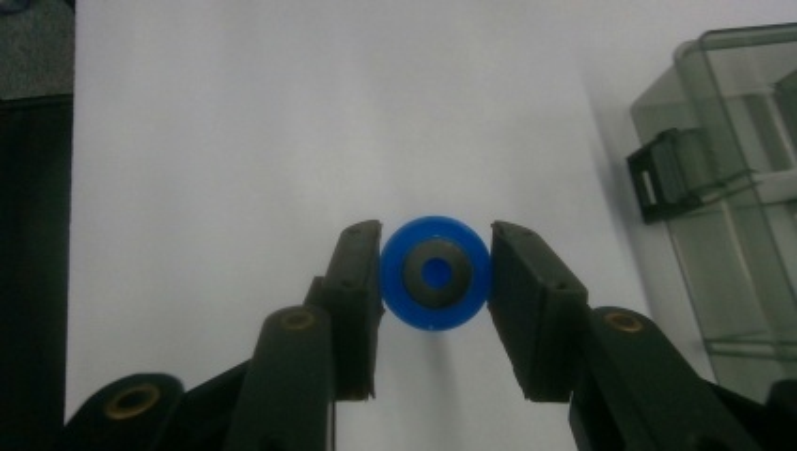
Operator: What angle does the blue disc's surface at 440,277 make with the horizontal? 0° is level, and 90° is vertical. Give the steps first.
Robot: Normal (right, down, forward): [-0.07, 0.02, -1.00]
Up: [0.05, -0.24, -0.97]
Result: 17 degrees
